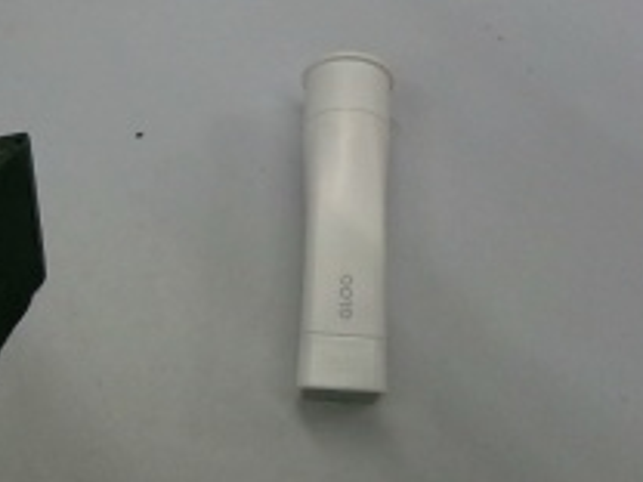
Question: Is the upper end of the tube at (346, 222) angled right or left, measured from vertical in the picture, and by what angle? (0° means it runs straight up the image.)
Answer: 2° right

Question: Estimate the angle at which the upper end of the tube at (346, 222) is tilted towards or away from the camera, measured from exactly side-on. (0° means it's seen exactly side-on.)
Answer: 24° away

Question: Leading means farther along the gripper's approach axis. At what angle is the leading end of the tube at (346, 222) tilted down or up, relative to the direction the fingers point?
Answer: 41° up

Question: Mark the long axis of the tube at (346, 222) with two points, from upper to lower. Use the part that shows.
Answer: (352, 57) and (340, 399)

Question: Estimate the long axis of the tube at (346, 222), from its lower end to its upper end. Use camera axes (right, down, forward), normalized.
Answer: [0.06, -0.93, 0.36]

